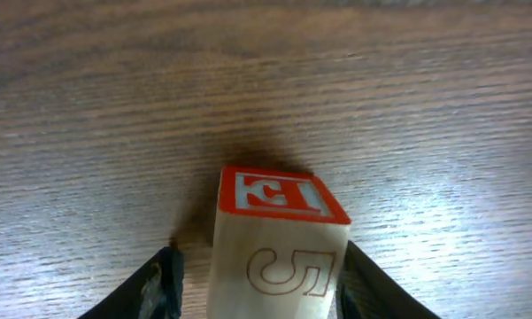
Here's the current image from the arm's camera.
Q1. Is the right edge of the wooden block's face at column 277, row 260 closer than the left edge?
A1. no

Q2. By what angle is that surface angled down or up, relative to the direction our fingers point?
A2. up by 13 deg

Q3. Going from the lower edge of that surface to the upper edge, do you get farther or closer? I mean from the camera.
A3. closer

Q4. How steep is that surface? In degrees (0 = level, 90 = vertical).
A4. 3 deg

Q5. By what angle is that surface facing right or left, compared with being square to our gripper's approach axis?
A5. right by 3 deg

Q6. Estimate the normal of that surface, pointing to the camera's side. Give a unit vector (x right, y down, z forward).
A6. [0.10, 0.23, -0.97]

